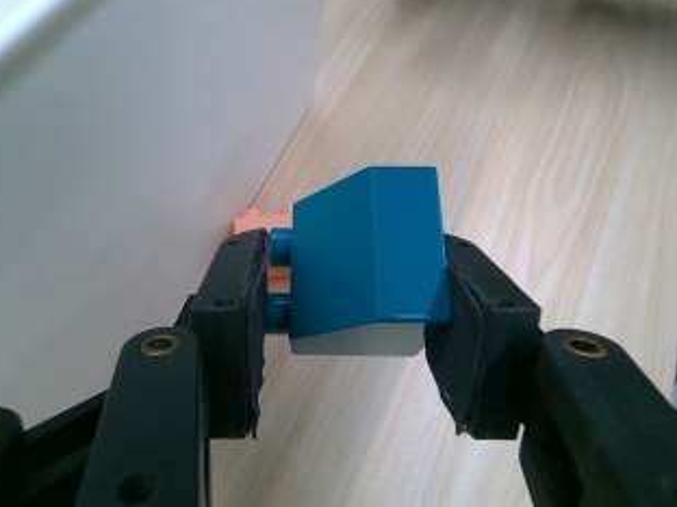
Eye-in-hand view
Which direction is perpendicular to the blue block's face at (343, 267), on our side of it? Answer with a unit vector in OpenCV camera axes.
x=-0.55, y=-0.24, z=-0.80

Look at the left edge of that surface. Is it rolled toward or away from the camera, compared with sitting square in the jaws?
away

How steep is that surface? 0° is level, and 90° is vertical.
40 deg

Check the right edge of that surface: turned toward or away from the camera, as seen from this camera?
toward

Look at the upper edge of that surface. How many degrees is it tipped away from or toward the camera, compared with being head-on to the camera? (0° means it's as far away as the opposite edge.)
15 deg away

